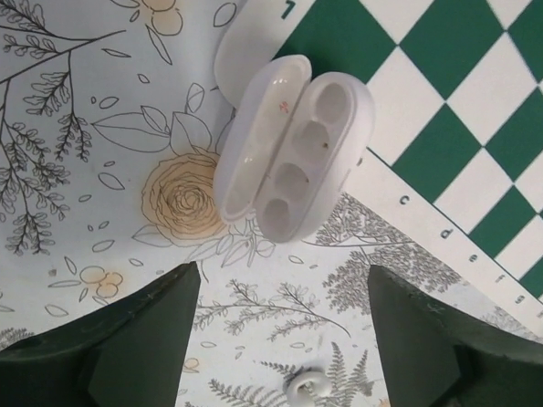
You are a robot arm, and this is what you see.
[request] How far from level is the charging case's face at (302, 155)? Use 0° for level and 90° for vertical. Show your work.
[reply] Normal (right, down, forward): [-0.60, 0.06, -0.80]
Up: [0.29, 0.44, -0.85]
Result: 58 deg
